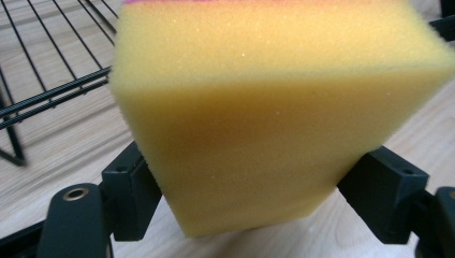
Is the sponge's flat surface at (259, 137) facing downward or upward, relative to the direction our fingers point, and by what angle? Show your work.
Normal (right, down, forward): x=0.14, y=0.80, z=-0.58
Fingers: x=0.00, y=-0.30, z=0.95
Result: 37 deg downward
